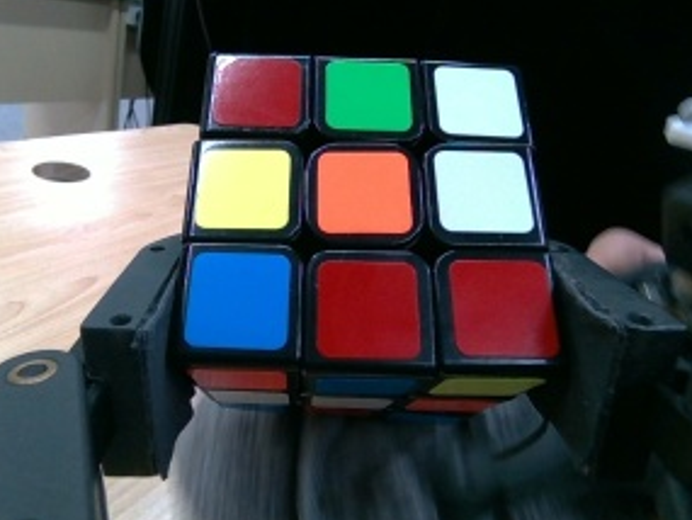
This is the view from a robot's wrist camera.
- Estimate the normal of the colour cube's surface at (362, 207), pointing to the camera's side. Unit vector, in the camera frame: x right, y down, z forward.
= (0.07, -0.35, -0.94)
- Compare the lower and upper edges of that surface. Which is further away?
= Upper
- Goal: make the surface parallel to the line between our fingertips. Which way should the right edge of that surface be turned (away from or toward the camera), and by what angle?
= Turn it 1 degree away from the camera
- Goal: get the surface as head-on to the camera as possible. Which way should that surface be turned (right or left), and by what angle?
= Turn it 6 degrees left
